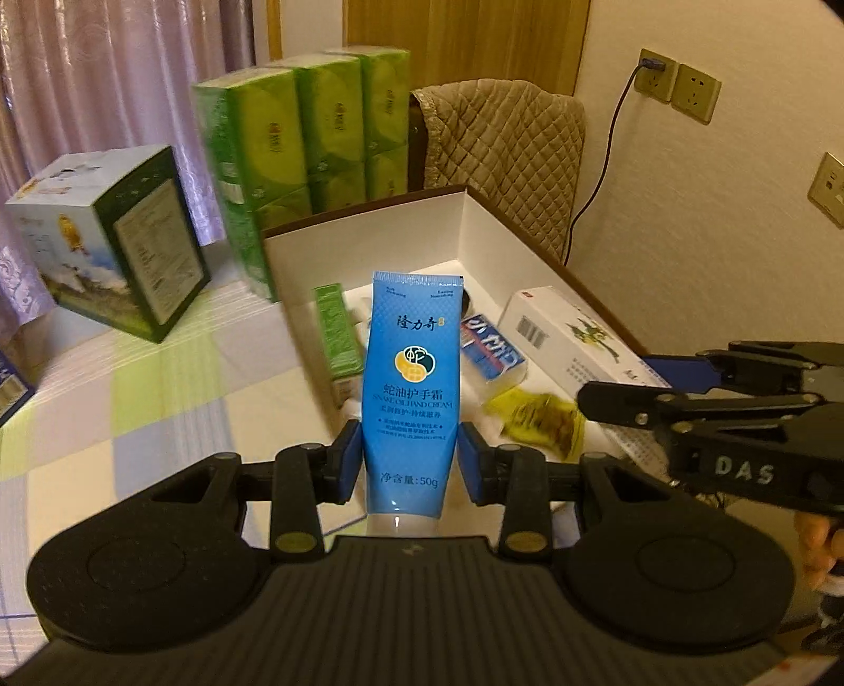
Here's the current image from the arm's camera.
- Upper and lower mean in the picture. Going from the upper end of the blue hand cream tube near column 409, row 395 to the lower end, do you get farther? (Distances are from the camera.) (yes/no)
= No.
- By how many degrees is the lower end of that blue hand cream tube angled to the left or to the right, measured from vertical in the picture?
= Left by 2 degrees.
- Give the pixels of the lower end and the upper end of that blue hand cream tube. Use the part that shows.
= column 406, row 518 and column 413, row 272
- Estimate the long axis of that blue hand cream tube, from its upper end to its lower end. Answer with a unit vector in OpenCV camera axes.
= x=-0.01, y=0.89, z=-0.45
